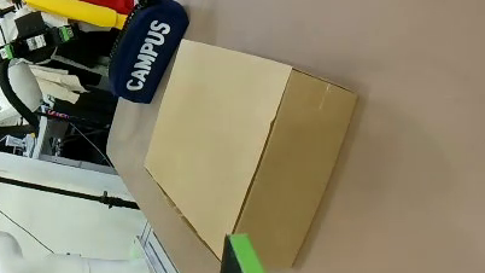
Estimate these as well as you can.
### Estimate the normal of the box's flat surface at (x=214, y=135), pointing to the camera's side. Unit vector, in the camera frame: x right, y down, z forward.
x=-0.82, y=-0.20, z=-0.54

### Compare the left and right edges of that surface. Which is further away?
The left edge

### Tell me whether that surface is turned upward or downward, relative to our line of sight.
Upward

